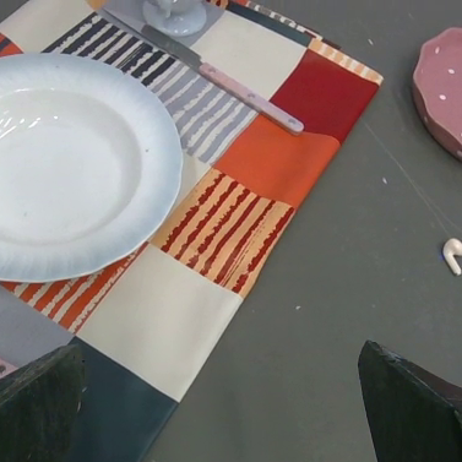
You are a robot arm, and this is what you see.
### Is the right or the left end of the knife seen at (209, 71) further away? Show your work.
Ends: right (302, 131); left (106, 5)
Axis, left to right (right, down, forward): [0.80, 0.56, -0.21]
Result: the left end

